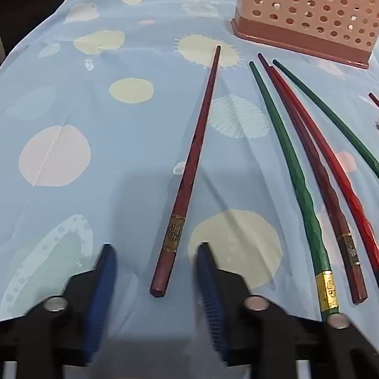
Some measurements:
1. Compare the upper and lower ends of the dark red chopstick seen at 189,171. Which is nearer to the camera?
Lower
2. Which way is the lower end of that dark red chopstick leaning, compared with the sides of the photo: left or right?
Left
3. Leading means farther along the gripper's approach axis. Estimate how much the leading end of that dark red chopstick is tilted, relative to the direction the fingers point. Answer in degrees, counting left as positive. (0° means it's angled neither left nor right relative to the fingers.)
-19
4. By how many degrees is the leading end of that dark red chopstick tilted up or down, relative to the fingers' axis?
Up by 37 degrees
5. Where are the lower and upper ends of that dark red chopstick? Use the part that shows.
155,296 and 219,45
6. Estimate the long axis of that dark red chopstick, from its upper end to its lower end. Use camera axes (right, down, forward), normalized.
(-0.19, 0.79, -0.58)
